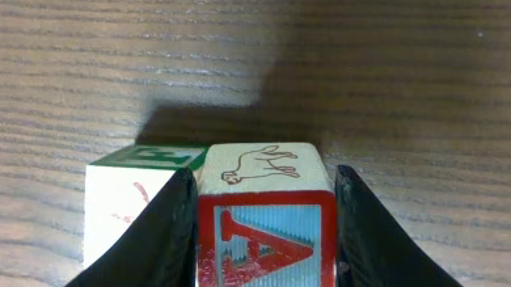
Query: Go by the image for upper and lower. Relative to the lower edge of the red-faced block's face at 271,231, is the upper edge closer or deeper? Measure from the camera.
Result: Closer
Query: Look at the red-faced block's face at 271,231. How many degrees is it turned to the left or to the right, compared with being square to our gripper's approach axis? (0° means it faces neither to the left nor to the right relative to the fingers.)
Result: 5 degrees right
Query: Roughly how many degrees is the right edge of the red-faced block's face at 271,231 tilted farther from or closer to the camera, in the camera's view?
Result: 6 degrees farther
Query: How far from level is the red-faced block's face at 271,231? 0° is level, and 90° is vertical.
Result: 13 degrees
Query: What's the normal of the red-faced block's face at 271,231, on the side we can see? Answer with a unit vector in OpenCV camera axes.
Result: x=0.06, y=0.10, z=-0.99
